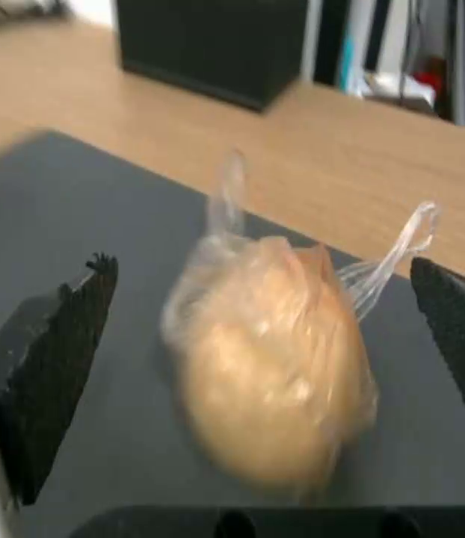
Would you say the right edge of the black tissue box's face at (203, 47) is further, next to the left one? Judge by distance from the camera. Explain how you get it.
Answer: Normal (right, down, forward): (-0.43, 0.51, -0.74)
Result: no
